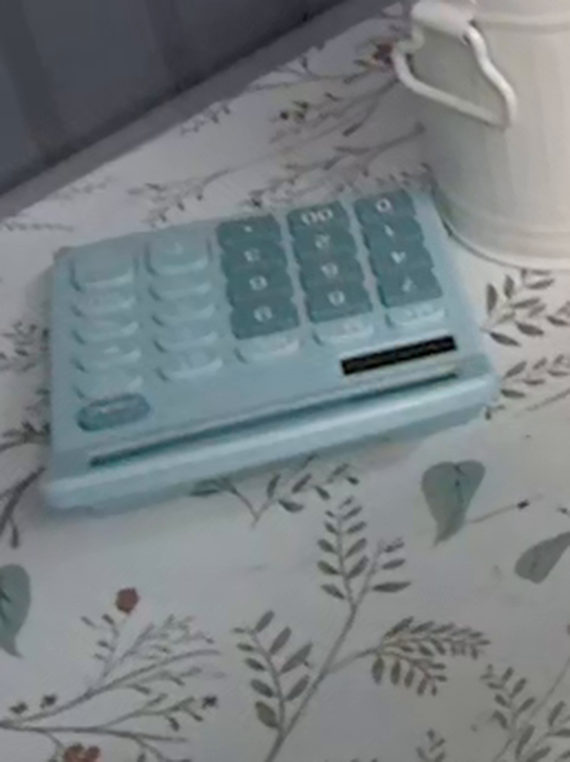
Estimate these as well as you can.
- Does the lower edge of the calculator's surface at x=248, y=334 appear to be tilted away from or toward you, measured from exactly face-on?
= Toward.
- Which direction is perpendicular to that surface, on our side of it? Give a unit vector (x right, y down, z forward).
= [-0.21, -0.79, -0.58]
